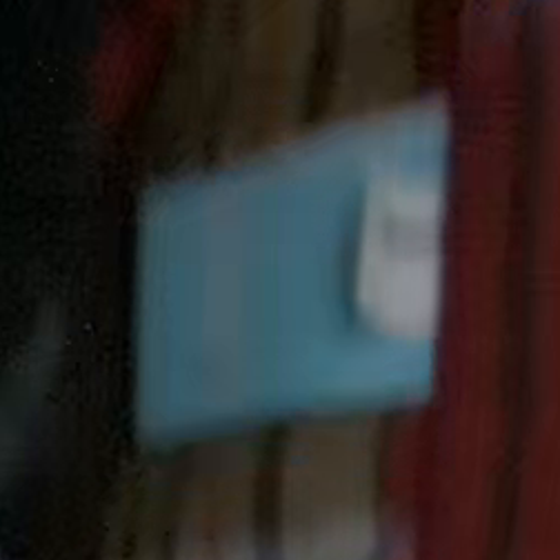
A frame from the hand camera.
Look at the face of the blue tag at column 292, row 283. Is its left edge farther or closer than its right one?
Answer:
farther
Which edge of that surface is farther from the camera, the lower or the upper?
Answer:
upper
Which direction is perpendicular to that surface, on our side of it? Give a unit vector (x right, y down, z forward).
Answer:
x=-0.38, y=-0.47, z=-0.80
